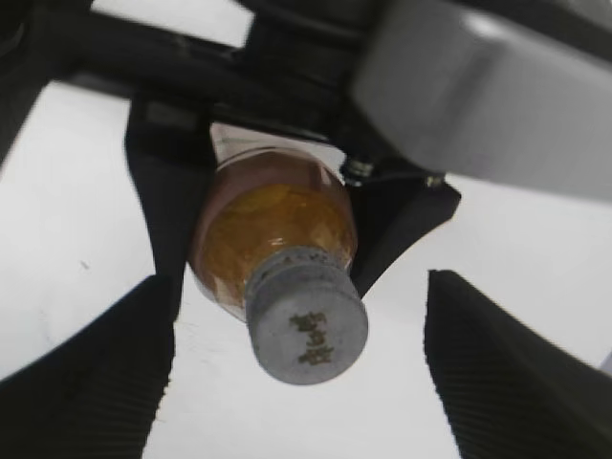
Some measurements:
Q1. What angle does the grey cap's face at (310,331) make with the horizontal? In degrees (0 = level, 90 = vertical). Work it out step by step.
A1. Normal (right, down, forward): x=0.21, y=0.33, z=-0.92
Up: x=0.23, y=0.32, z=-0.92
Result: 1°

